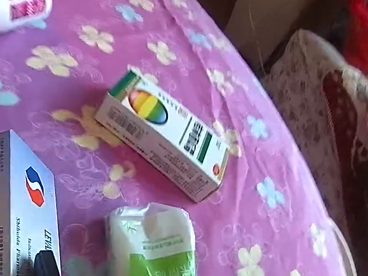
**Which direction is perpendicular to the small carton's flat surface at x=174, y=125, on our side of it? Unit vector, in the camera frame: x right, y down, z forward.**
x=0.58, y=-0.59, z=-0.56

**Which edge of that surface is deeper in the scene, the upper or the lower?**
Upper

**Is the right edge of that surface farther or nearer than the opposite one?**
Farther

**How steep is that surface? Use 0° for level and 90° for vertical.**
1 degree

